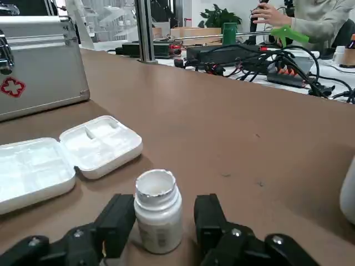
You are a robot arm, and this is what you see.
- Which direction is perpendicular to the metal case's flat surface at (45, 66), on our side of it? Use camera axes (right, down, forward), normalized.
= x=0.65, y=0.35, z=-0.67
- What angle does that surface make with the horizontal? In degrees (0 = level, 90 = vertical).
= 90°.
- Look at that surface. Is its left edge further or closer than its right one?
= Closer.
